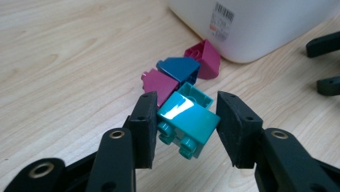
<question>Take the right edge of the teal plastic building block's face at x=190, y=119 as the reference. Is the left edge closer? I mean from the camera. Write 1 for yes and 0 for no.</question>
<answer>1</answer>
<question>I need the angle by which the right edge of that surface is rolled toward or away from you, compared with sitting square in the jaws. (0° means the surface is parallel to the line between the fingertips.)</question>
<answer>6° away</answer>
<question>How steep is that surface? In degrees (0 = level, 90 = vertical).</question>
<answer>3°</answer>
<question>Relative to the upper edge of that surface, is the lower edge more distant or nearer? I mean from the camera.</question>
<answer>Nearer</answer>
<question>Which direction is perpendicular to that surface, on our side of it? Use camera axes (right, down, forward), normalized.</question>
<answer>(0.11, -0.50, -0.86)</answer>
